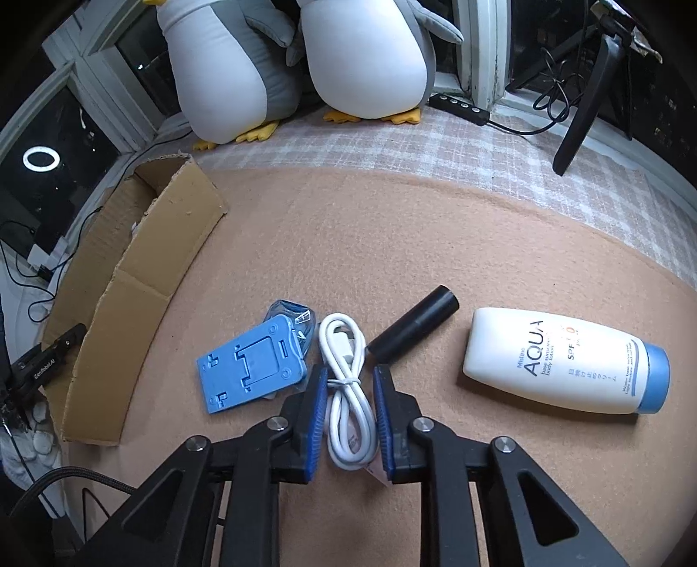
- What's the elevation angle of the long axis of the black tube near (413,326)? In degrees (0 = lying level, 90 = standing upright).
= 1 degree
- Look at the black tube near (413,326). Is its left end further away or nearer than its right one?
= nearer
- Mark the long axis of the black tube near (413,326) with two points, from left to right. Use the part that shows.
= (374,359) and (452,292)
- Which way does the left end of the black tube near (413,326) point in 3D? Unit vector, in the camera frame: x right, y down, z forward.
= [-0.78, 0.62, -0.11]
